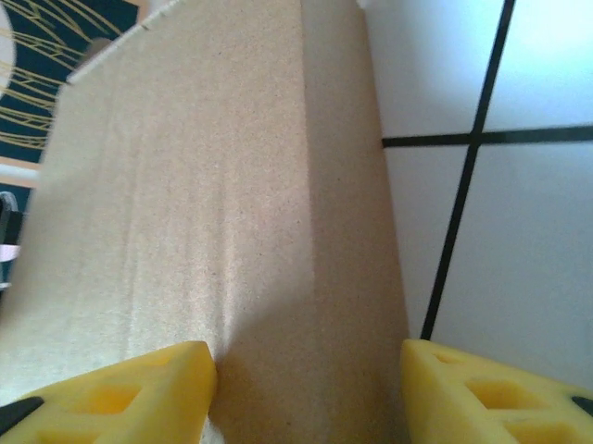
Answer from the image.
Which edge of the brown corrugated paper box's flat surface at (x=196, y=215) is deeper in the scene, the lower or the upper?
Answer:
The upper edge.
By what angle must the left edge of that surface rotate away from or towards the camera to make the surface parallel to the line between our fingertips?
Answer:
Turn it towards the camera by 36°.
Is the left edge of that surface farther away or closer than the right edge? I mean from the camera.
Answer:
Farther away.
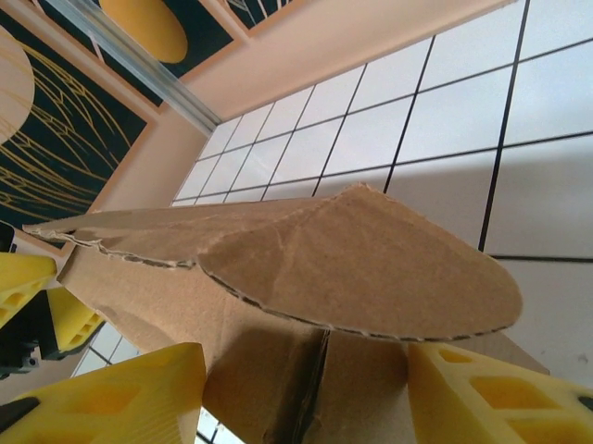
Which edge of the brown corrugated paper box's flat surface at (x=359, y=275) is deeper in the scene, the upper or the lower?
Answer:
The upper edge.
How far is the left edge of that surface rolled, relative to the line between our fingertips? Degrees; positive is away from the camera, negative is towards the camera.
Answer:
-3
